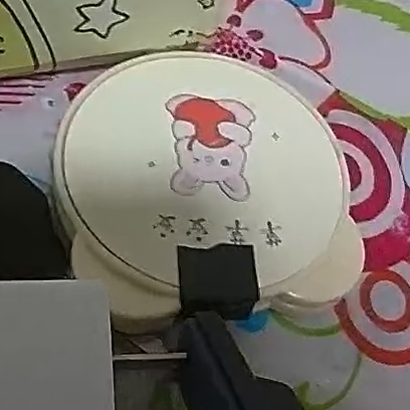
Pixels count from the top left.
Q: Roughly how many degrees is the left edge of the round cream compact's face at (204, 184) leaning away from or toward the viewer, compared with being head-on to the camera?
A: 12 deg toward the viewer
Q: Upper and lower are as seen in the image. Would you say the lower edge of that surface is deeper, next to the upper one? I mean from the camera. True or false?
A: false
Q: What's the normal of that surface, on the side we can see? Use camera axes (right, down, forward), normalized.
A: (0.18, -0.52, -0.84)
